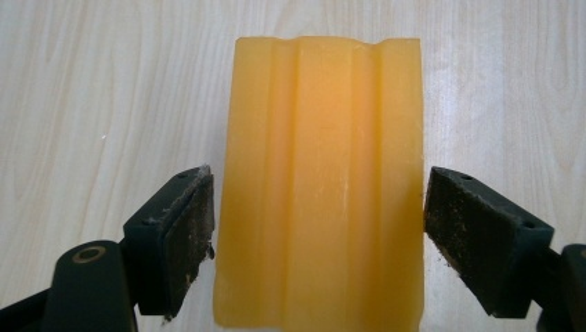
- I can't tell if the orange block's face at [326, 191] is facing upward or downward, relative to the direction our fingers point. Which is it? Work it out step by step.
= Normal (right, down, forward): x=-0.05, y=-0.15, z=-0.99
Fingers: x=0.00, y=-0.30, z=0.95
Result: Up
